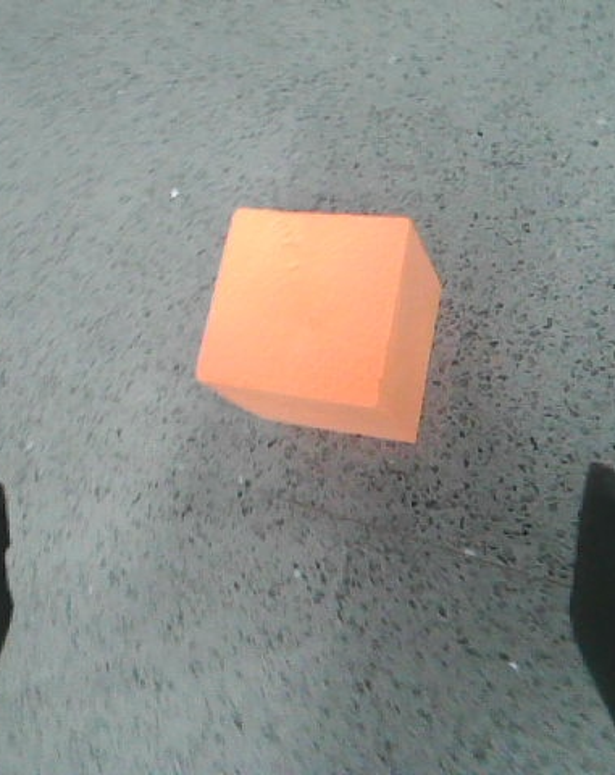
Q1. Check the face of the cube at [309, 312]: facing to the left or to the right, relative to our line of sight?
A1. Left

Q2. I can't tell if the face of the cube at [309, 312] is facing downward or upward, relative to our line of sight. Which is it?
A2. Up

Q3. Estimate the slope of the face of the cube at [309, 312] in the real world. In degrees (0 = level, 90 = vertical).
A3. 1°

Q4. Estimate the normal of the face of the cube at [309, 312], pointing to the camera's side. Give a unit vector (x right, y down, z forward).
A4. (-0.28, -0.25, -0.92)

